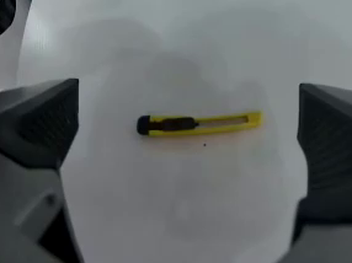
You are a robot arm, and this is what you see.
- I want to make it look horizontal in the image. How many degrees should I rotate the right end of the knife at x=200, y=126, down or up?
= turn it 3 degrees down
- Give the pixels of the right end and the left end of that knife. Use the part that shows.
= x=262, y=119 and x=137, y=125
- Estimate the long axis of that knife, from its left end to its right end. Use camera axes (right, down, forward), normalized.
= (1.00, -0.01, -0.03)
